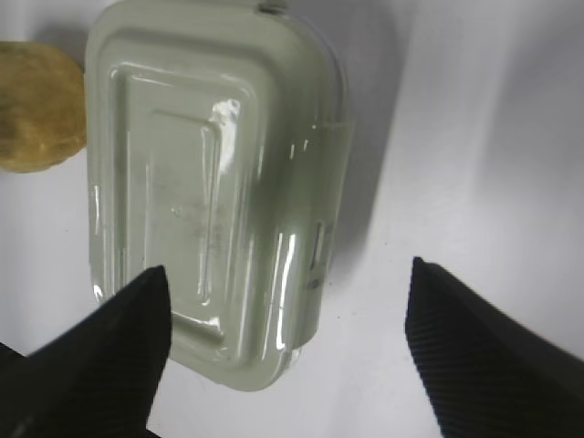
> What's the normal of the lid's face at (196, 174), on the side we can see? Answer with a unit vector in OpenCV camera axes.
x=-0.45, y=0.30, z=-0.84
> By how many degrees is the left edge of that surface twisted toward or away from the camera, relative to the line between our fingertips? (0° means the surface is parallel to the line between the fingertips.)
28° away
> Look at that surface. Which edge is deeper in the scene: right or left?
left
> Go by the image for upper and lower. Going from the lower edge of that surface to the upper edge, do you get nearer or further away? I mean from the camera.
nearer
